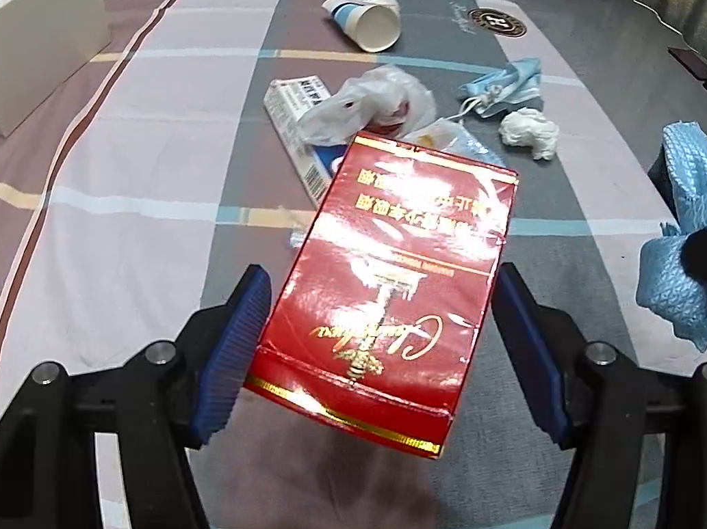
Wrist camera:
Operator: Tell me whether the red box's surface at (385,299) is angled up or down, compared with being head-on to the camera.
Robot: up
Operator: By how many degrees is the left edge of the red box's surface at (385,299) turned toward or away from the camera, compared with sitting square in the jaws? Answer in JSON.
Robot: {"direction": "away", "degrees": 3}
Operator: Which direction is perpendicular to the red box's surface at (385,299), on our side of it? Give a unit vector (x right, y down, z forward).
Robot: x=-0.10, y=-0.32, z=-0.94
